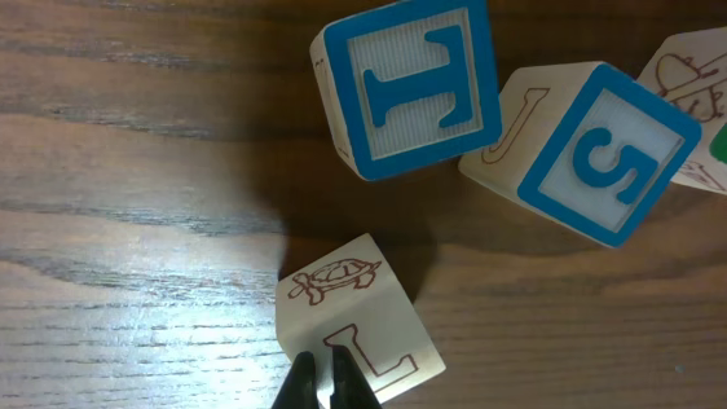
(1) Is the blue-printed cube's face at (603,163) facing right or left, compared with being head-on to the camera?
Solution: right
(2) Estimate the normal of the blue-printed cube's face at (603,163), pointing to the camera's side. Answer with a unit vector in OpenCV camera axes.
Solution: (0.18, 0.25, -0.95)
